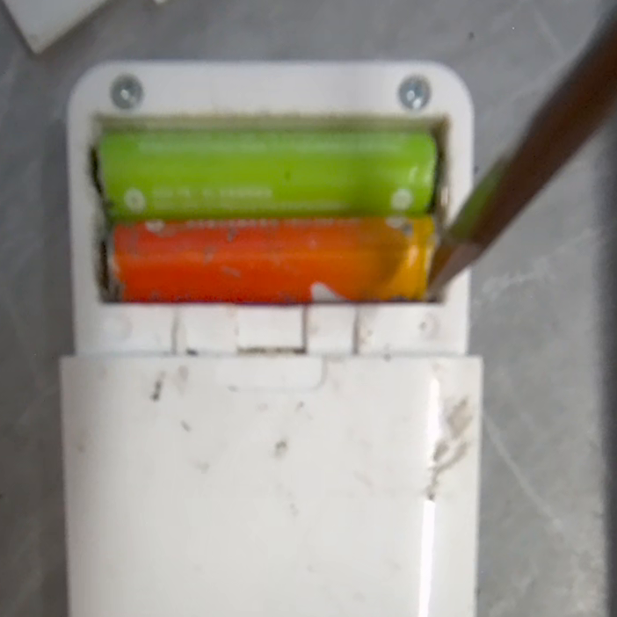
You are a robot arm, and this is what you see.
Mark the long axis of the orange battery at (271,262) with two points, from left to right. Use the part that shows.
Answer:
(107,265) and (434,259)
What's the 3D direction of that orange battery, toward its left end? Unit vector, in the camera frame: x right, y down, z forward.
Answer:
[-1.00, 0.01, -0.05]
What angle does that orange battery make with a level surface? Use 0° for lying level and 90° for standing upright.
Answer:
5 degrees.
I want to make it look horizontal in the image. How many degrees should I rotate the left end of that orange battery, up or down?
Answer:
Turn it 1 degree up.
